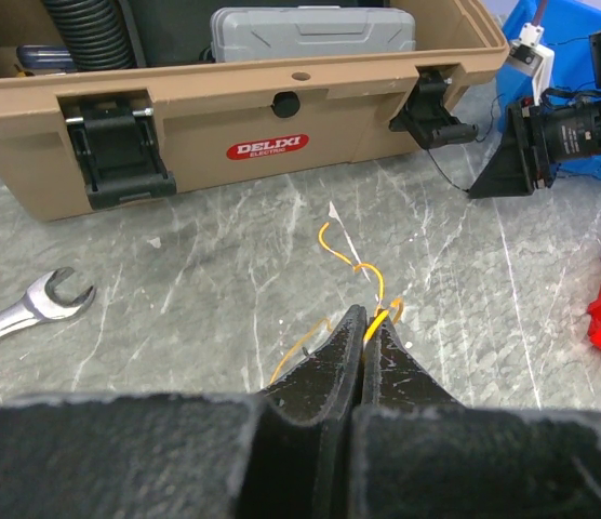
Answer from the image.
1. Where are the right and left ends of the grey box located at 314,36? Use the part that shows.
414,31 and 210,41
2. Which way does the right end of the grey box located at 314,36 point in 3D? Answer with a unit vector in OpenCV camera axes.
x=0.91, y=-0.27, z=0.32
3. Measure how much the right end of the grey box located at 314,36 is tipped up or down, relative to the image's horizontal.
3 degrees up.
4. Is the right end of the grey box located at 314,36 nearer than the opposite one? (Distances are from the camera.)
Nope.
